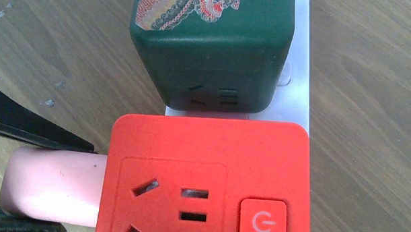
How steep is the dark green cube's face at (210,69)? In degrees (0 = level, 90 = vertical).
88°
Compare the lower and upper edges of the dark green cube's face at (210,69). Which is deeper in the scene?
lower
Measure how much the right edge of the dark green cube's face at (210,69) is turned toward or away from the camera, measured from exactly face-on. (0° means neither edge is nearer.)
toward by 6°
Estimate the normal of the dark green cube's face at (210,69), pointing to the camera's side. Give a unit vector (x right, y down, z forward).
x=-0.07, y=0.90, z=-0.42
